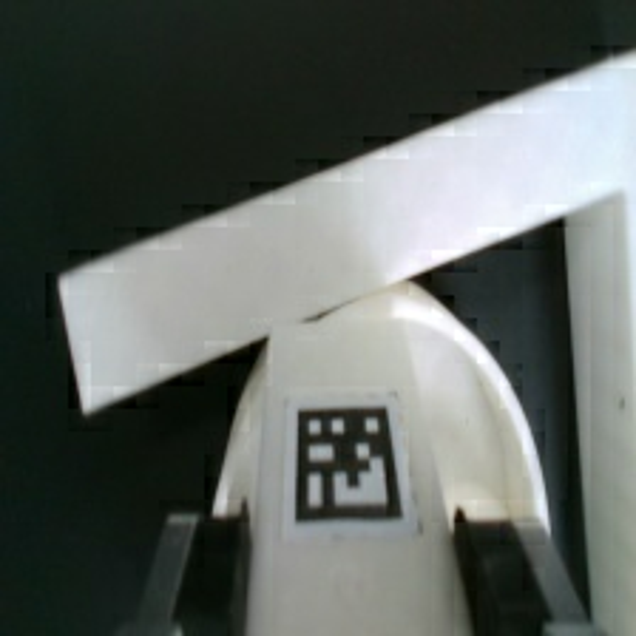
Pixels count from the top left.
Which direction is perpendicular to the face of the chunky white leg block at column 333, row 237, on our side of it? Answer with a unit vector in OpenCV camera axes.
[0.09, 0.19, -0.98]
